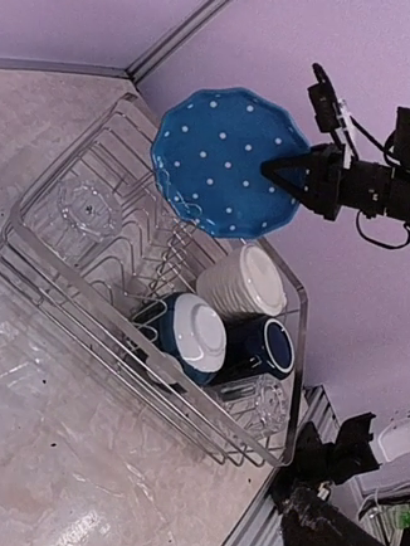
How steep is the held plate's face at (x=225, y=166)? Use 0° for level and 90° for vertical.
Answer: 75 degrees
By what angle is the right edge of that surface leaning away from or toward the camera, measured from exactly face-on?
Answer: 4 degrees toward
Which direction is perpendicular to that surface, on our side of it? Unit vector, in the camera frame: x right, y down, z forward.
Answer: (-0.13, 0.32, -0.94)
